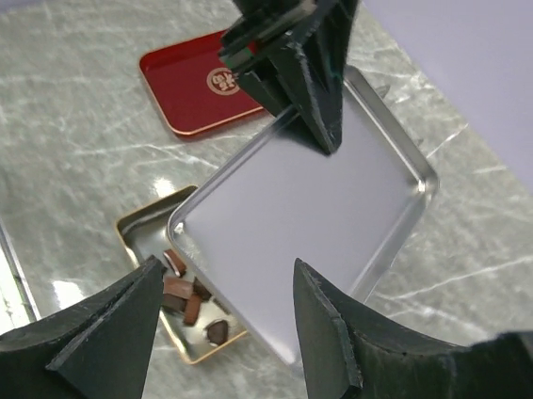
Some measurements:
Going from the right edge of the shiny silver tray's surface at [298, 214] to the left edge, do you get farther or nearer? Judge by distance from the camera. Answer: Nearer
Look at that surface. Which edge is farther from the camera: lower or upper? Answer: The upper edge
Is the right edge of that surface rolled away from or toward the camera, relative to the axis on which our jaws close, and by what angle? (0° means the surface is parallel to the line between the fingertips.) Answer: Away from the camera by 26°
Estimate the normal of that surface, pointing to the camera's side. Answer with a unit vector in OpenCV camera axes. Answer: (0.48, -0.25, -0.84)
